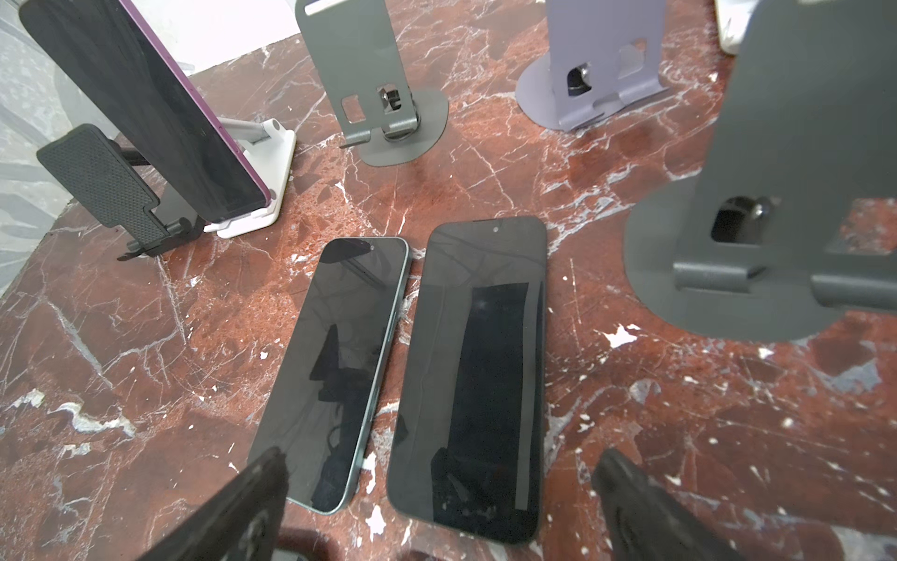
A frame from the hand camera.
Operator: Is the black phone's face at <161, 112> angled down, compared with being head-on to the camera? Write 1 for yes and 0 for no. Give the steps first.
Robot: Normal (right, down, forward): x=-0.04, y=0.71, z=-0.70
Result: 1
